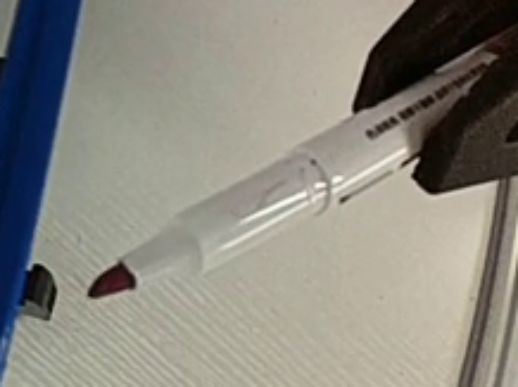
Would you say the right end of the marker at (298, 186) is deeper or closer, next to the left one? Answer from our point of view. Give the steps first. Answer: Ends: right (499, 60); left (90, 298)
Axis, left to right (right, down, forward): x=0.77, y=-0.42, z=0.48
Result: deeper
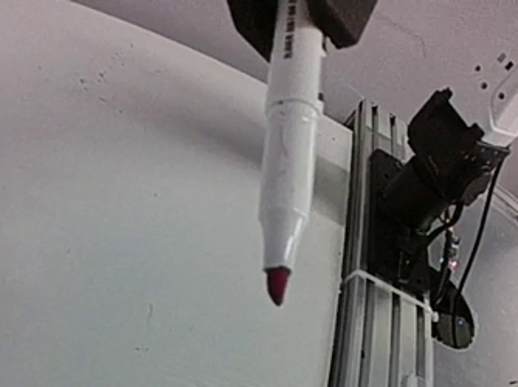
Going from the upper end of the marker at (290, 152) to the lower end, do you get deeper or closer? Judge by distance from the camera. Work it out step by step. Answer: Ends: lower (276, 304); upper (300, 0)
Axis, upper to lower (right, down, forward): x=-0.10, y=0.89, z=-0.45
Result: closer
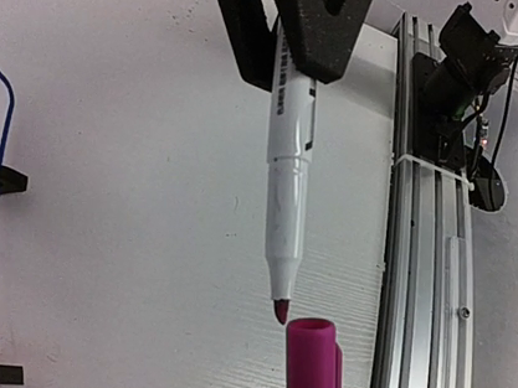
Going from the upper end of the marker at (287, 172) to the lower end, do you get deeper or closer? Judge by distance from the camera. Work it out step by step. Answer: Ends: lower (283, 324); upper (294, 20)
Axis, upper to lower (right, down, forward): x=-0.04, y=0.99, z=-0.16
Result: closer
